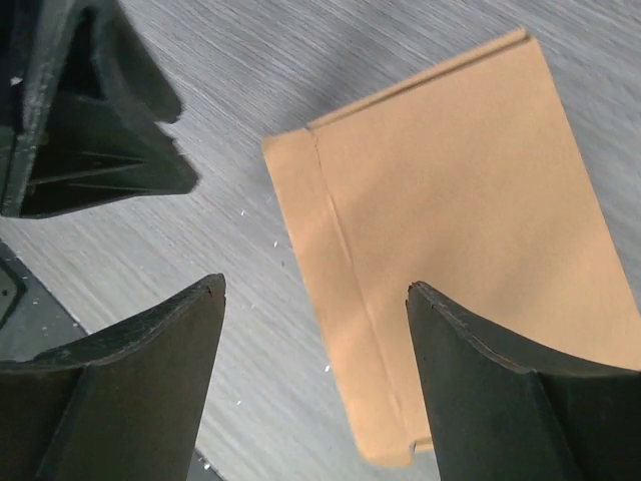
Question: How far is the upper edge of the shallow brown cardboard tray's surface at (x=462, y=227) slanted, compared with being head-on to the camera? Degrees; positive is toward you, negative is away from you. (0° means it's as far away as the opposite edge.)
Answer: 1

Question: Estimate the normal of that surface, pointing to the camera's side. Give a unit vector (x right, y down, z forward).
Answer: [-0.29, 0.04, -0.96]

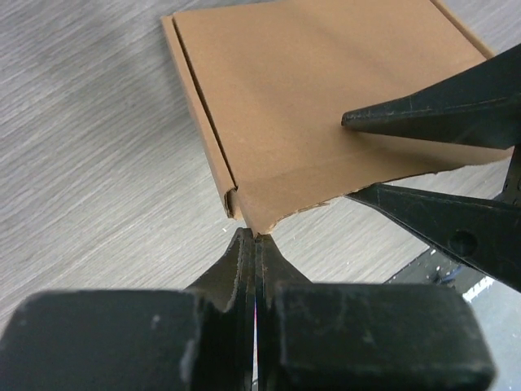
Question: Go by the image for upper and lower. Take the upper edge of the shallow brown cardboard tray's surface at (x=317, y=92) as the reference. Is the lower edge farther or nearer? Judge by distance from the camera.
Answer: Nearer.

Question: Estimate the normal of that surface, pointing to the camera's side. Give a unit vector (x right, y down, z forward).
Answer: [0.06, -0.48, -0.88]

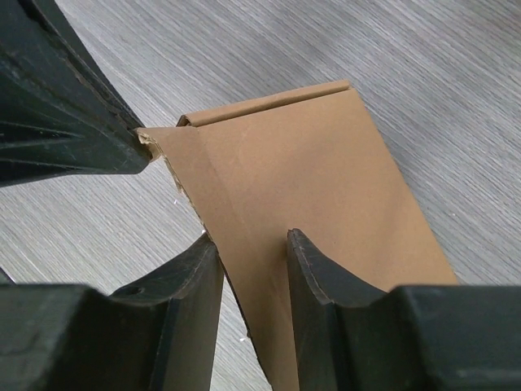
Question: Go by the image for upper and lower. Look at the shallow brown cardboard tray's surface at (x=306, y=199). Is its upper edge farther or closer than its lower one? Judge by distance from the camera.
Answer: Farther.

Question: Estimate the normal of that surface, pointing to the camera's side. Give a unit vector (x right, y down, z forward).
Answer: [0.50, -0.31, -0.81]

